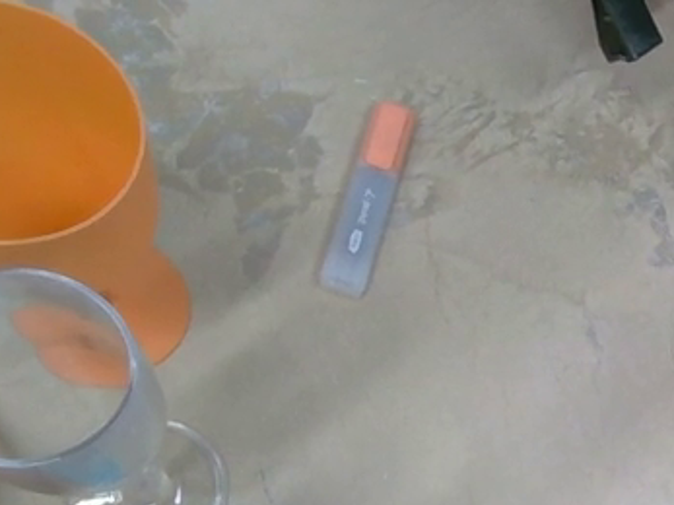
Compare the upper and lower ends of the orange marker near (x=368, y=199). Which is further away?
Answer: the upper end
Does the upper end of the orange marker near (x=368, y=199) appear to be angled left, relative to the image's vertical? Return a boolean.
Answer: false
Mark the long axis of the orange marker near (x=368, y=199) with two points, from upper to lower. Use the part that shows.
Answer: (x=397, y=103) and (x=341, y=292)
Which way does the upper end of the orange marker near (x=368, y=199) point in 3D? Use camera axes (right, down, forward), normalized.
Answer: x=0.29, y=-0.90, z=0.34
